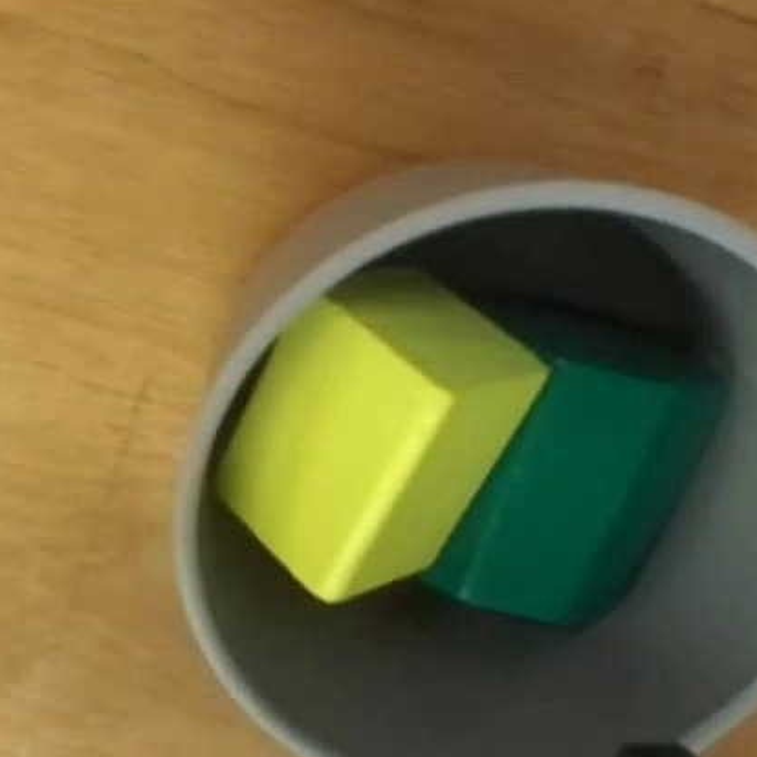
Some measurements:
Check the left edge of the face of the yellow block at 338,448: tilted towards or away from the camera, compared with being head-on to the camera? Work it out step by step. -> Normal (right, down, forward): x=-0.62, y=0.01, z=-0.78
Result: away
